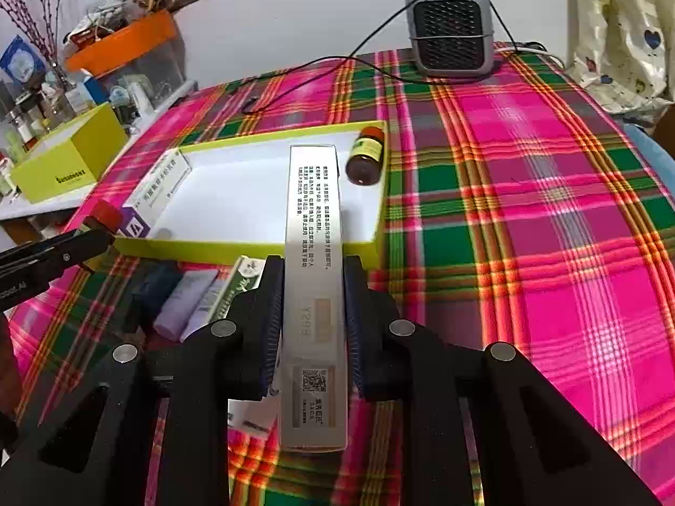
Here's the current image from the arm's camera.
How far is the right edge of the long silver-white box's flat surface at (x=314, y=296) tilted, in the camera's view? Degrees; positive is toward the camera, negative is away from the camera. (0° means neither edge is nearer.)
6
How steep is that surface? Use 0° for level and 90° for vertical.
16 deg
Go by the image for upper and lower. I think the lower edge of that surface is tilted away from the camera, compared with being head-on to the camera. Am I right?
no
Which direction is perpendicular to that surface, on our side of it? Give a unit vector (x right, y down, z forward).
(-0.04, -0.44, -0.90)
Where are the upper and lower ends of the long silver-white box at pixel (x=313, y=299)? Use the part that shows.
(x=313, y=144) and (x=314, y=452)
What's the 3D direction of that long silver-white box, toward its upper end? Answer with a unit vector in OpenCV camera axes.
(-0.04, -0.90, 0.44)
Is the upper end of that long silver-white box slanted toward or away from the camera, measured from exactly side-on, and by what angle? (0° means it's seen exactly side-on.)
away by 23 deg
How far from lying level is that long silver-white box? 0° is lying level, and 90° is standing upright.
12 deg
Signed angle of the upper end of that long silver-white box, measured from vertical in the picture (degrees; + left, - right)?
0
